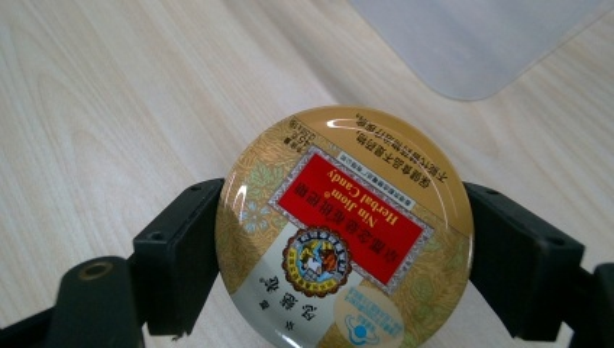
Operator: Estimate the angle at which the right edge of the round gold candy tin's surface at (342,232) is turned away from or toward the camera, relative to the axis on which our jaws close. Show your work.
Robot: Normal (right, down, forward): [-0.05, -0.19, -0.98]
Line between the fingertips: [1.00, 0.01, 0.01]
Result: 3° toward the camera
